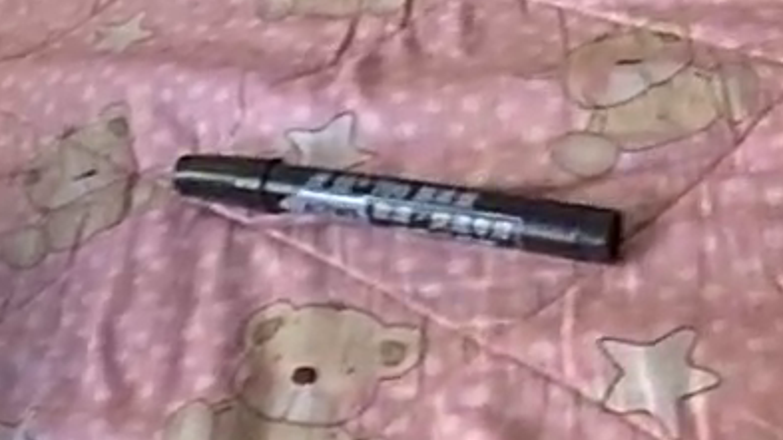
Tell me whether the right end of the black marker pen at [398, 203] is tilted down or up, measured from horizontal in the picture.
down
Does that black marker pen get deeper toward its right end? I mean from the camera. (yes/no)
no
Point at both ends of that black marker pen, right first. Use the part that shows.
[624, 242] and [170, 172]
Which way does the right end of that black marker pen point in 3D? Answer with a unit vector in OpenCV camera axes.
x=0.87, y=0.13, z=-0.47
